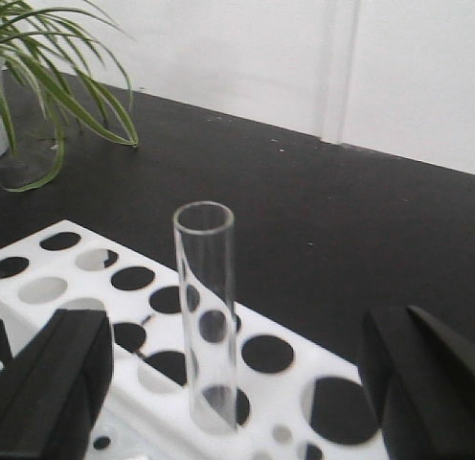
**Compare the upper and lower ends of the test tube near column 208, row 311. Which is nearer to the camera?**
the upper end

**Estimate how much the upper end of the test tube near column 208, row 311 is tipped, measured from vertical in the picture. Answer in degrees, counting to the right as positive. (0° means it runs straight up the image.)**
-3

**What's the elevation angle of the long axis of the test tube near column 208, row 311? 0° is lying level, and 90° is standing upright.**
88 degrees

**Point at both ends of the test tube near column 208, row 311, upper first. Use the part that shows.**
column 202, row 201 and column 213, row 433

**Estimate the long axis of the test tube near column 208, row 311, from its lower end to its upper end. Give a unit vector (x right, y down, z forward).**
(-0.01, -0.86, -0.52)

